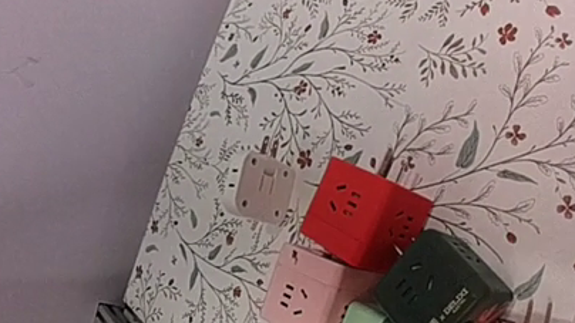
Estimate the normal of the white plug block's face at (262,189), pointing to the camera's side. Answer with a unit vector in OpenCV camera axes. x=0.73, y=0.01, z=-0.68
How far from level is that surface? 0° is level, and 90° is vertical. 87 degrees
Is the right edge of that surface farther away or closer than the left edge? farther away
